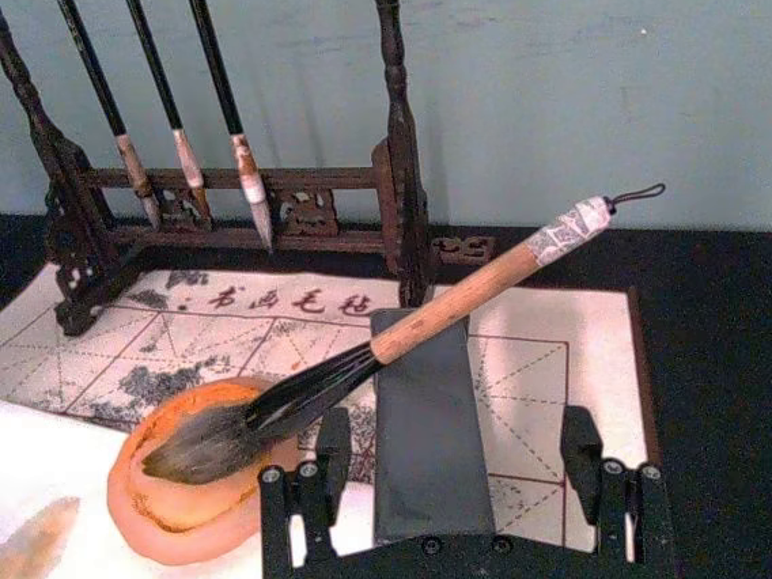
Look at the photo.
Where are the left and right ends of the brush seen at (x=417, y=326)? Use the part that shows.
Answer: (x=154, y=490) and (x=657, y=176)
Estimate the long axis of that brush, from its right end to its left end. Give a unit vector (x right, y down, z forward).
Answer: x=-0.75, y=0.50, z=0.42
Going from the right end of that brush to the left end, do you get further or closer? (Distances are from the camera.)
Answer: Further
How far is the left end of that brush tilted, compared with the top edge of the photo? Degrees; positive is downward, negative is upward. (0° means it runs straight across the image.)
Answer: 32
